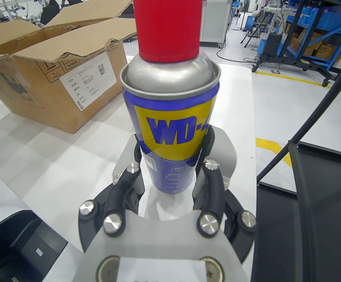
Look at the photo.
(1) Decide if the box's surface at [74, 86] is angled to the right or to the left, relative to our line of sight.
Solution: to the right
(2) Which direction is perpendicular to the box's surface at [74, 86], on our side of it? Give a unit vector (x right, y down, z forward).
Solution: [0.91, 0.32, -0.25]
